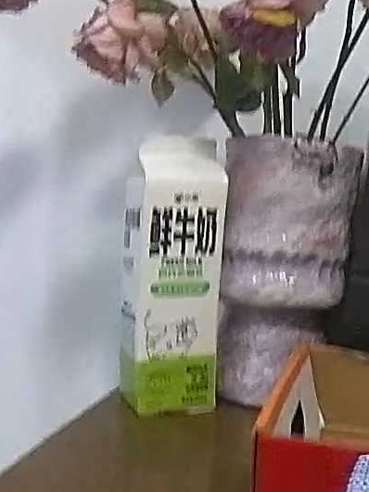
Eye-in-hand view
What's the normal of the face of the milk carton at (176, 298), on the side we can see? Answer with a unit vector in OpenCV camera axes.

x=0.29, y=0.08, z=-0.95

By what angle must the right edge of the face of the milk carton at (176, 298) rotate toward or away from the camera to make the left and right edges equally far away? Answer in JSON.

{"turn": "toward", "degrees": 17}

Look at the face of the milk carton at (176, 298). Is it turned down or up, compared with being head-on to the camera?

down

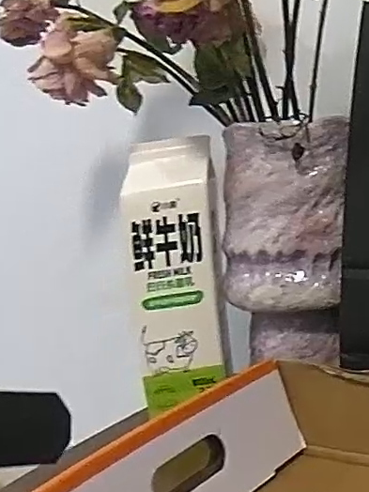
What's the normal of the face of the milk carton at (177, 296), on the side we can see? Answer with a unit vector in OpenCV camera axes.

x=-0.16, y=0.11, z=-0.98

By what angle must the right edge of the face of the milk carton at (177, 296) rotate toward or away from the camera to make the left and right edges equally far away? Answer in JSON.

{"turn": "away", "degrees": 10}

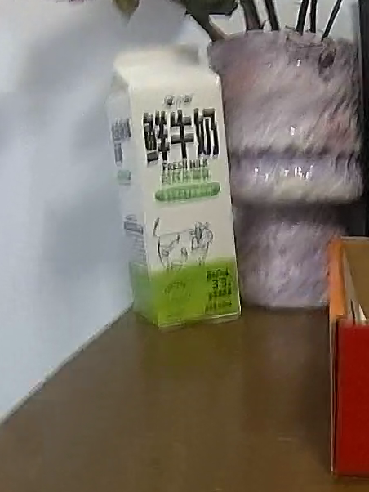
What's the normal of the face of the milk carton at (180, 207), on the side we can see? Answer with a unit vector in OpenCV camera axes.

x=0.34, y=0.11, z=-0.94

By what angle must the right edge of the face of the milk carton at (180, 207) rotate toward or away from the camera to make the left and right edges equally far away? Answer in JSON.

{"turn": "toward", "degrees": 19}

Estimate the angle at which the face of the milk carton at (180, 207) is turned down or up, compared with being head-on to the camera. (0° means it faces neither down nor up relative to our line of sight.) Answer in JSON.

{"direction": "down", "degrees": 3}

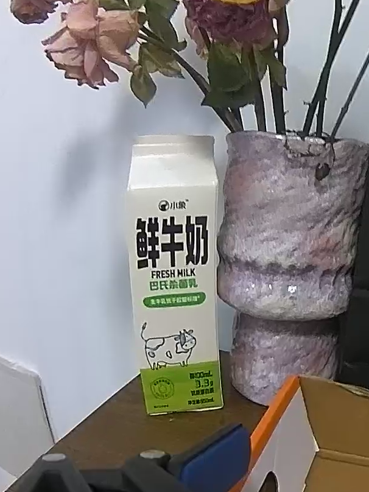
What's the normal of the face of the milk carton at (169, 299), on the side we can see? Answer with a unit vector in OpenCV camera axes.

x=0.05, y=0.22, z=-0.97

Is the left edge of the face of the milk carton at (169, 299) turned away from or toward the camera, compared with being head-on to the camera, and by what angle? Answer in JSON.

{"direction": "toward", "degrees": 1}

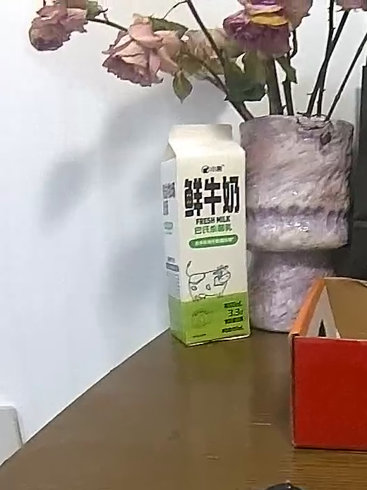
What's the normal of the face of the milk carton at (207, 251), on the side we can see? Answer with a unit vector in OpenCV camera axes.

x=0.25, y=0.06, z=-0.97

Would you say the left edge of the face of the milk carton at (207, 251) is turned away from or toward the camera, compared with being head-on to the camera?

toward

